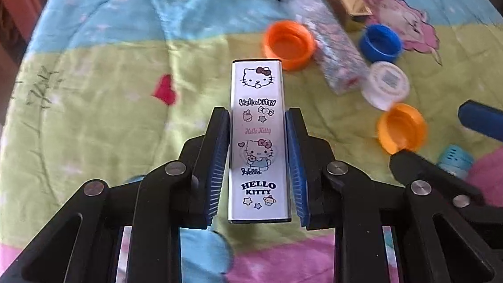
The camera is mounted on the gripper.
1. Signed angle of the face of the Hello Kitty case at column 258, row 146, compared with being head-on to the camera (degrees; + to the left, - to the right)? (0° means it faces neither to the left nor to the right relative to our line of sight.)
-2
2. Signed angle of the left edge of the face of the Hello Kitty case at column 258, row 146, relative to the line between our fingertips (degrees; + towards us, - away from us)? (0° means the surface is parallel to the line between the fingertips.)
1
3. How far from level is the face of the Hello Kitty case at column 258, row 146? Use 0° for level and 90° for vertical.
8°.
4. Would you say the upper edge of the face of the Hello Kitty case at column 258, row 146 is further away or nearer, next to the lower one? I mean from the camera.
Further away.
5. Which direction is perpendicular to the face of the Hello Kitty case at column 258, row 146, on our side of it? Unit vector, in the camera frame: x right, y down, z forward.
x=0.00, y=-0.25, z=-0.97
